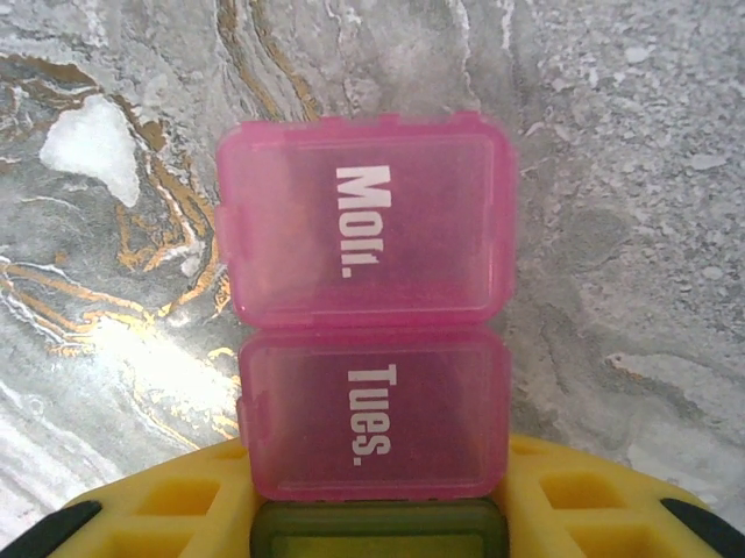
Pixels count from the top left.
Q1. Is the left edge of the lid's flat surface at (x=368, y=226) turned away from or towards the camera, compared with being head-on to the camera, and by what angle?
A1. 2° away from the camera

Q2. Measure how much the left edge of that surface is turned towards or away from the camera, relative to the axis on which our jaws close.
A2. 2° away from the camera

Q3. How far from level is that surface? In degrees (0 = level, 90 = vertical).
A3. 3°

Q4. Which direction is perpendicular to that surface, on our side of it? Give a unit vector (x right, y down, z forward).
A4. x=-0.03, y=0.21, z=-0.98

